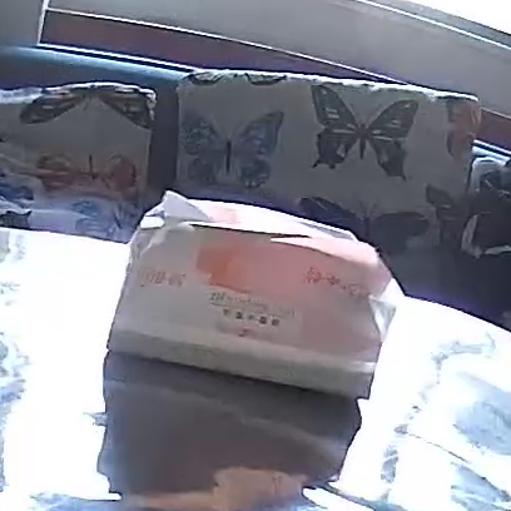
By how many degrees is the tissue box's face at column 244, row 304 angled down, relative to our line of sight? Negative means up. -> -7
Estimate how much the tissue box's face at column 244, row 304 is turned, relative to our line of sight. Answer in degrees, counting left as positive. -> -4
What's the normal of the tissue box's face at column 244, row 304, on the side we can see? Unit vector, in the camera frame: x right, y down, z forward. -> [0.08, -0.17, -0.98]
